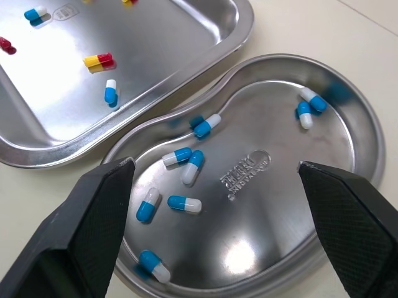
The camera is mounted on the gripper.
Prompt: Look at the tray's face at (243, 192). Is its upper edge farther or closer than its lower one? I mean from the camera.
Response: Farther.

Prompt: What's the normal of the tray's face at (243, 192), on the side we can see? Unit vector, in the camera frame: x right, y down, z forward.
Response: [-0.03, -0.42, -0.91]

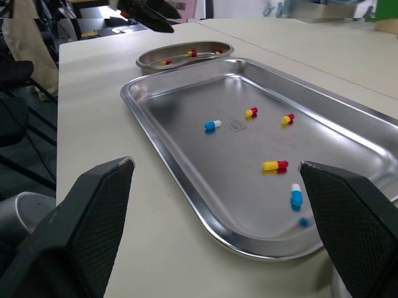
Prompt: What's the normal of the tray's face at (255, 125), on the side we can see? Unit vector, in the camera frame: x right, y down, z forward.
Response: [-0.08, -0.79, -0.61]

